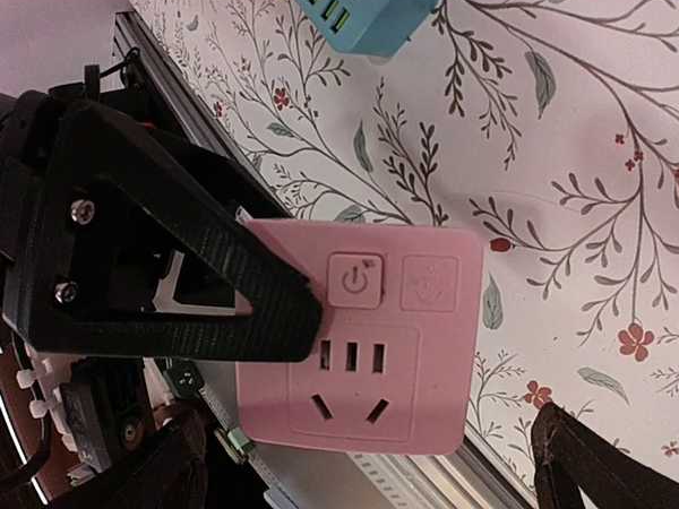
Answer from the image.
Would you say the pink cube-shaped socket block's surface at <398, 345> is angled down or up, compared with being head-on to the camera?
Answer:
Down
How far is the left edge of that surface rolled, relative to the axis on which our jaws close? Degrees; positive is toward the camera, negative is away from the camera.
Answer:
-3
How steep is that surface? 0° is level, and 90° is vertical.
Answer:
43 degrees
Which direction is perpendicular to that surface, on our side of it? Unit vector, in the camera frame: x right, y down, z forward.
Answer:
[-0.12, 0.10, -0.99]
